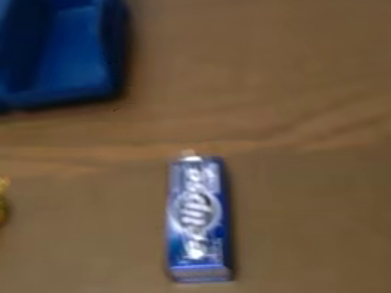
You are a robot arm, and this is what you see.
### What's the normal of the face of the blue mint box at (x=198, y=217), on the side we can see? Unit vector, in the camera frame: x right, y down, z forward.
(-0.16, -0.57, -0.80)

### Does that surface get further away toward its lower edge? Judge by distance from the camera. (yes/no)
no

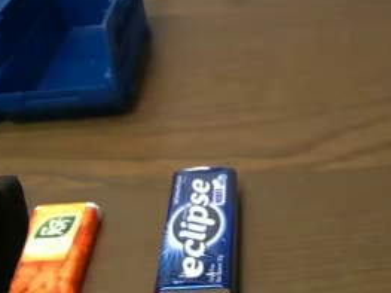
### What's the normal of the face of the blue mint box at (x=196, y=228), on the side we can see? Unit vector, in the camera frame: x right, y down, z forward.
(-0.12, -0.72, -0.69)

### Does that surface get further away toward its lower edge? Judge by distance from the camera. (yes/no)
no

